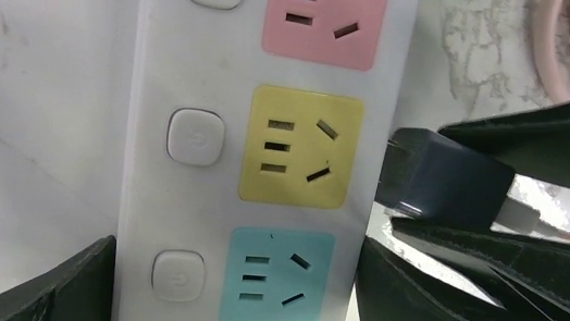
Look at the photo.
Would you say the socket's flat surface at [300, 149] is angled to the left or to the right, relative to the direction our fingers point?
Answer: to the right
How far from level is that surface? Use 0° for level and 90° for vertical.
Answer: 6°
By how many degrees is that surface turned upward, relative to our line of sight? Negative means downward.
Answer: -8
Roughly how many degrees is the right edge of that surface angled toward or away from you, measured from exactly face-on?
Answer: away from me by 18°
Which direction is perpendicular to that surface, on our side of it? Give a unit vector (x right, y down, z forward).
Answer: [0.27, 0.16, -0.95]
